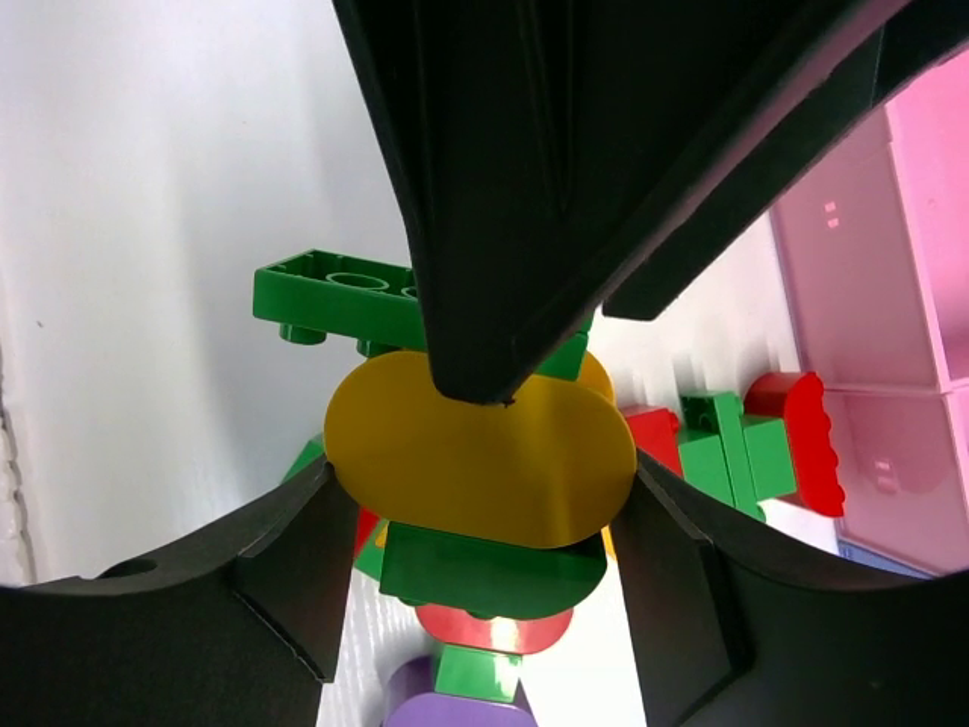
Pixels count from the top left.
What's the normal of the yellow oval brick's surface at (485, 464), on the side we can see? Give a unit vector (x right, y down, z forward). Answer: x=-0.05, y=0.29, z=-0.96
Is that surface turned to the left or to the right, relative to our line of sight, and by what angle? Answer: 3 degrees left.
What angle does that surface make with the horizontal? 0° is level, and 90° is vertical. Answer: 20 degrees.
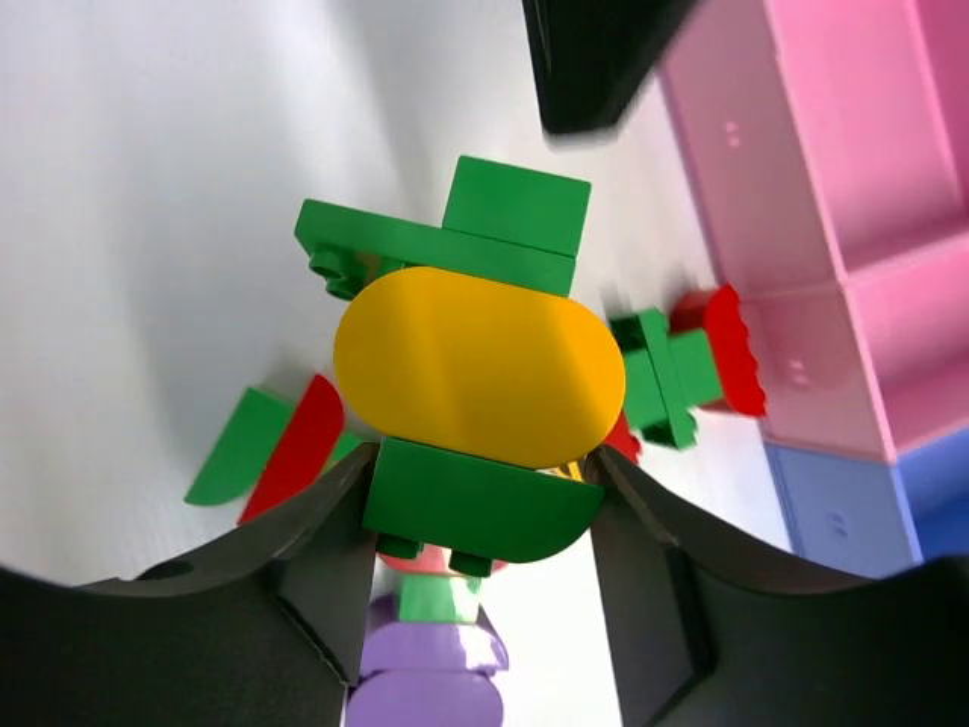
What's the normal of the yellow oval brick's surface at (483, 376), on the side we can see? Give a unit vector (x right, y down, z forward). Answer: x=0.02, y=-0.19, z=-0.98
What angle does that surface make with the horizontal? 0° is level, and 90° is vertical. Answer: 16 degrees.
